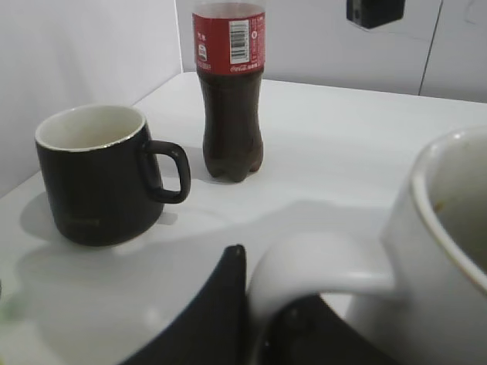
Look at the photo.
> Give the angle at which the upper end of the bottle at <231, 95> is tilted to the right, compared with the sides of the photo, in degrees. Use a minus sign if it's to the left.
-2
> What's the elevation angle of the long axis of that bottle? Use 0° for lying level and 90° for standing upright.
88°
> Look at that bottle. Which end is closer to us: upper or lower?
upper
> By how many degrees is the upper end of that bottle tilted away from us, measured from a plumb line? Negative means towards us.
-2
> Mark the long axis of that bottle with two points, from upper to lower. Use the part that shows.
<227, 0> and <234, 181>
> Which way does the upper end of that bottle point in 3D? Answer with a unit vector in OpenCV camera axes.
(-0.01, -0.80, -0.60)
